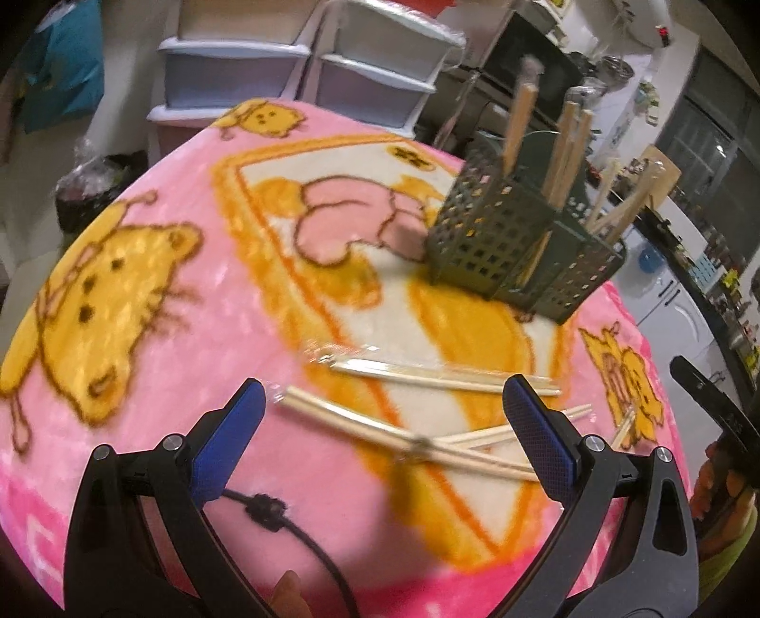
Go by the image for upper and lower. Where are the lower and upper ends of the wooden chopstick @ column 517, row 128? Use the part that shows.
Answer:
column 503, row 174 and column 529, row 82
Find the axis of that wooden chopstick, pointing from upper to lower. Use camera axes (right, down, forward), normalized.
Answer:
x=0.08, y=0.35, z=0.93
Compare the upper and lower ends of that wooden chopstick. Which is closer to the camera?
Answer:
Upper
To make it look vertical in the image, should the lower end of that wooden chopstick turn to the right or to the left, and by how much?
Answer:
Turn it 16 deg right
